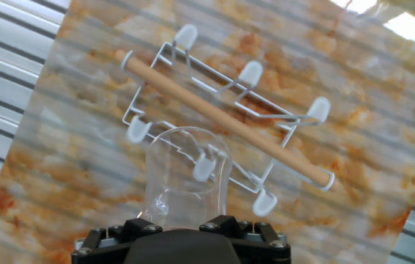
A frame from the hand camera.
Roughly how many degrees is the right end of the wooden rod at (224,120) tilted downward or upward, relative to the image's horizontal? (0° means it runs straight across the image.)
31° down

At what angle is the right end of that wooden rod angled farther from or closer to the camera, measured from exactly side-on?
7° farther

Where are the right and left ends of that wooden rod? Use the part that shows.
(328,183) and (126,61)

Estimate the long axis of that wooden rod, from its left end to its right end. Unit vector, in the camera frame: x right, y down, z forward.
[0.85, 0.52, 0.09]

